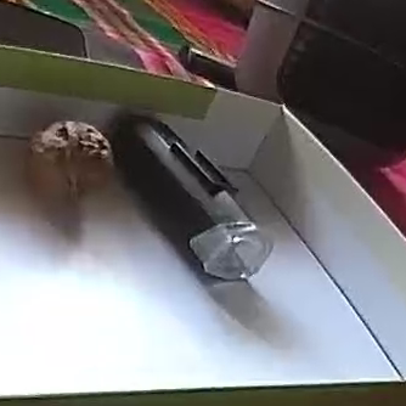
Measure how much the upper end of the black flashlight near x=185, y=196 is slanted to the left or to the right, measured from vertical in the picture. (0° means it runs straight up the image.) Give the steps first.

Ends: upper x=119, y=115; lower x=249, y=278
Result: Left by 39 degrees.

